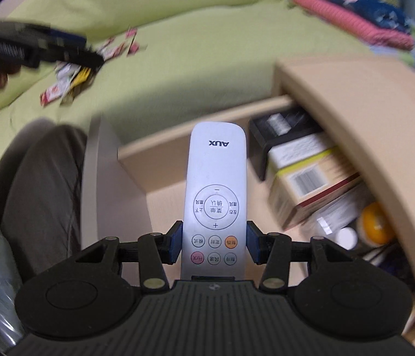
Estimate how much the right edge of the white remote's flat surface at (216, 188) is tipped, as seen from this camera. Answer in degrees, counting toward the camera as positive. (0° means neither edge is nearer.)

-3

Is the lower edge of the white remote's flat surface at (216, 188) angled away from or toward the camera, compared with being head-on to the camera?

toward

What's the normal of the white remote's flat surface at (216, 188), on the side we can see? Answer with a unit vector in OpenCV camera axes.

(0.00, -0.30, -0.95)

